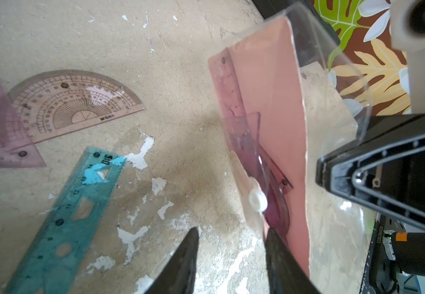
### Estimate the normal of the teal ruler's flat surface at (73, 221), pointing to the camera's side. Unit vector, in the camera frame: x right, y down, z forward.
[0.41, -0.34, -0.84]

